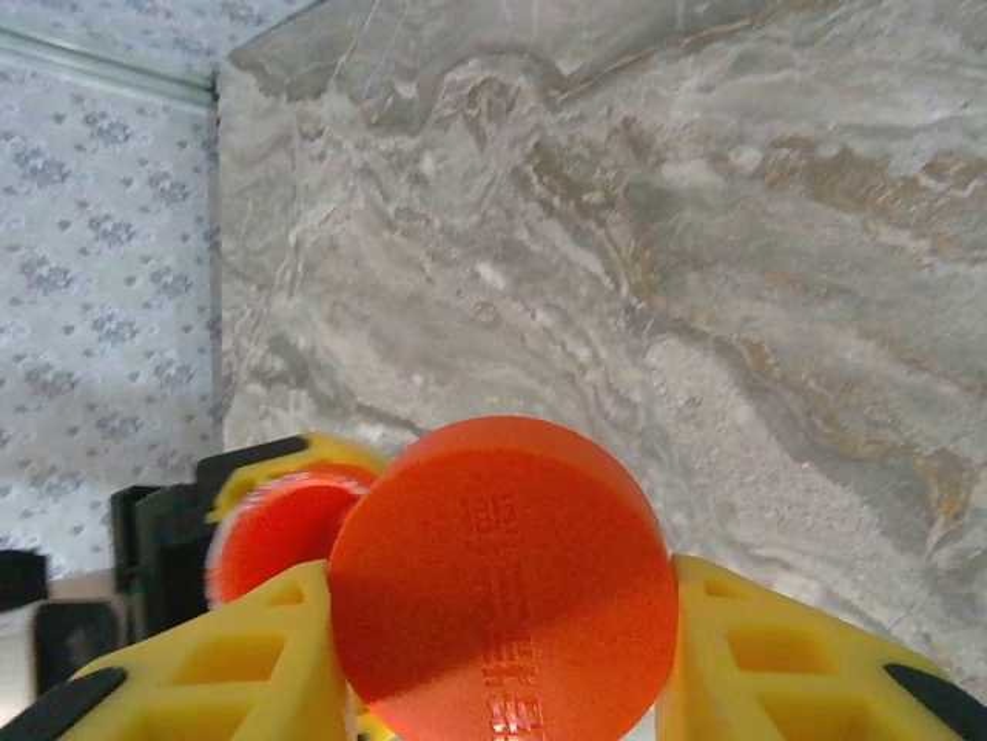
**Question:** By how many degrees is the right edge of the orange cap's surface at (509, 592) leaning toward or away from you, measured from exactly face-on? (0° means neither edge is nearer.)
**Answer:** 5° toward me

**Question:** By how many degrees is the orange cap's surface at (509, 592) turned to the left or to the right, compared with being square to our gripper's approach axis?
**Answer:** 6° to the left

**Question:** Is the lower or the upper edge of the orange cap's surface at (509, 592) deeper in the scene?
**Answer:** the lower edge

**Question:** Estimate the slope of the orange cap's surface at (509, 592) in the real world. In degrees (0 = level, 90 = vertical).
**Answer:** 36°

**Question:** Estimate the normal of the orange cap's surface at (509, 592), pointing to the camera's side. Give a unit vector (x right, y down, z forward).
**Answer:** x=-0.10, y=0.11, z=-0.99

